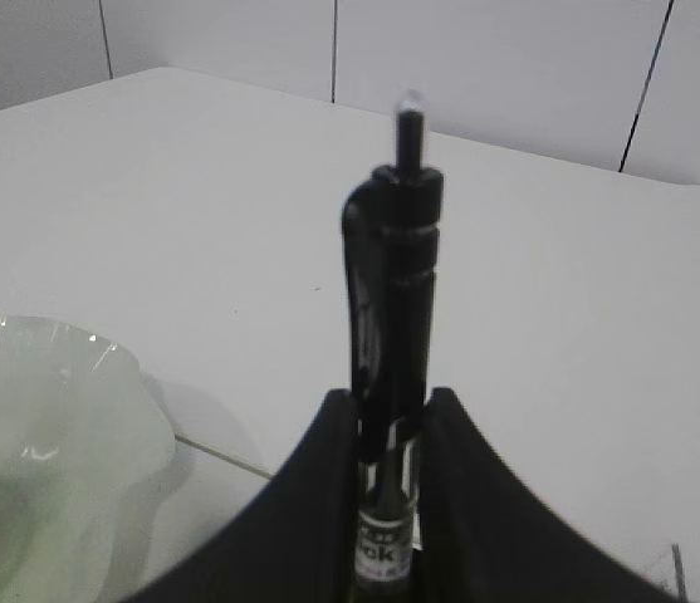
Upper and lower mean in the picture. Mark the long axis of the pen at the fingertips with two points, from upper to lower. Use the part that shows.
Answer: [401, 93] and [379, 596]
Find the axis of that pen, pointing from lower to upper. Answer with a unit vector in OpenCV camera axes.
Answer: x=0.02, y=-0.92, z=-0.39
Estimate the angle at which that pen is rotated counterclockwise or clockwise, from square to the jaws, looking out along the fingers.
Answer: Clockwise by 2°
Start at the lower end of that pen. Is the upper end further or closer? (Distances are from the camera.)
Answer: Closer
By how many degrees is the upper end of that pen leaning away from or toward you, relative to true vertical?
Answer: Away from me by 12°
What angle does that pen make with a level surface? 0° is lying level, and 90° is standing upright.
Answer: 78°
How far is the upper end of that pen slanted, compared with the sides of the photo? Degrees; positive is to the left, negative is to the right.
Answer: -3
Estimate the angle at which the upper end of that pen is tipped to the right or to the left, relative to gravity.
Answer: To the left by 3°
